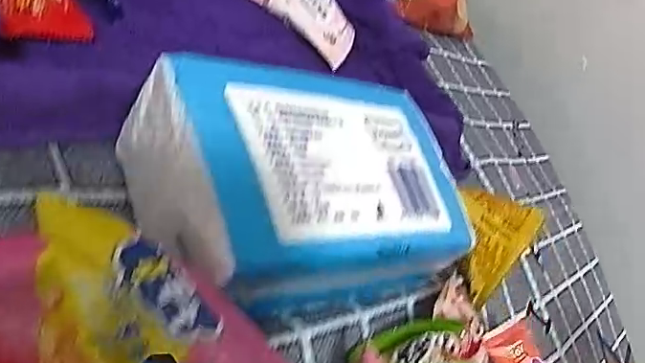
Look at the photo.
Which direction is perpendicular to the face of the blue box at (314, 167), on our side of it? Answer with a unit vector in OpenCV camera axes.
[0.62, -0.49, -0.61]
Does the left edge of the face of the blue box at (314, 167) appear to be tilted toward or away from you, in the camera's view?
toward
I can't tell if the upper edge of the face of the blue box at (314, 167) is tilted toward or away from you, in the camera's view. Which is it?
away
